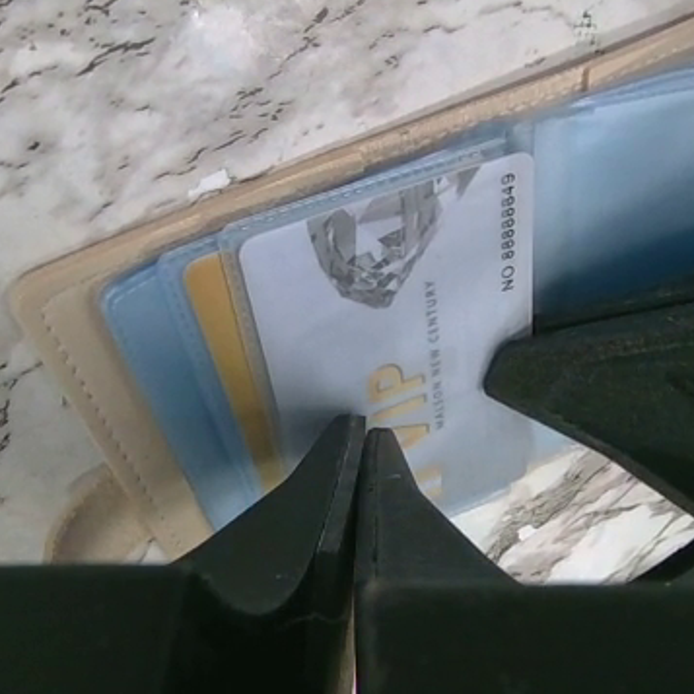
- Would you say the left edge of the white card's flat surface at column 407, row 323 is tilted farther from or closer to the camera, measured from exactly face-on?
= Closer to the camera
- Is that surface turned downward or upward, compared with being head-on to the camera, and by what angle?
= 37° downward
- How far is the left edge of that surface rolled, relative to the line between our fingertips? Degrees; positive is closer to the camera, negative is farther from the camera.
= 24
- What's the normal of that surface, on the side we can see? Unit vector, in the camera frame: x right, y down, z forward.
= x=0.37, y=0.56, z=-0.74
